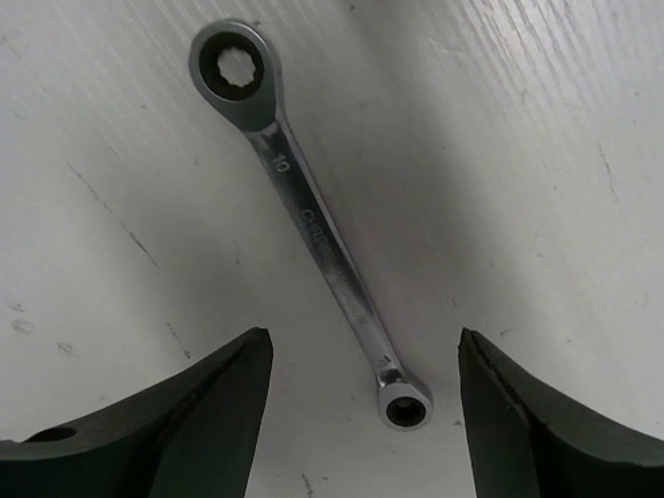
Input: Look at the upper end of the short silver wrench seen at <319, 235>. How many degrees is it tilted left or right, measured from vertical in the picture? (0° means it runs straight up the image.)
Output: left by 27°
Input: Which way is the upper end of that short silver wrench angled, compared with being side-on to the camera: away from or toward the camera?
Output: toward
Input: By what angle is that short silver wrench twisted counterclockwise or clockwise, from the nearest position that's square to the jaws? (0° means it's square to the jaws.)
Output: counterclockwise by 24°
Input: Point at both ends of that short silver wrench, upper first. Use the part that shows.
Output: <212, 22> and <417, 427>
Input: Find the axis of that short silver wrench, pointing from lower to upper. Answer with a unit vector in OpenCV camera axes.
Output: (-0.42, -0.84, -0.35)
